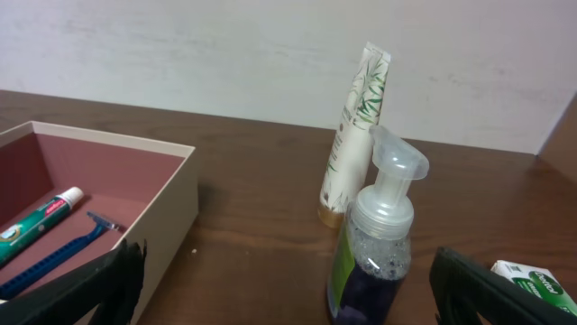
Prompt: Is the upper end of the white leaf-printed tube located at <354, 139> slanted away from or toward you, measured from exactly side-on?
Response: Toward me.

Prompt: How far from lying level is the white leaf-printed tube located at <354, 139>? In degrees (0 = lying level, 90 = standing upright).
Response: 86°.

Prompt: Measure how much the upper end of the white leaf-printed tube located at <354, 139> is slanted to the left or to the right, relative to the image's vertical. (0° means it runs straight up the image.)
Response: To the right by 16°.

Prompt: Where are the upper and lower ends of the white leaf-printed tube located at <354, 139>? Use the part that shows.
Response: <380, 45> and <329, 226>

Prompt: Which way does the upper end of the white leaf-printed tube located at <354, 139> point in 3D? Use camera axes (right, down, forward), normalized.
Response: (0.16, -0.88, -0.46)

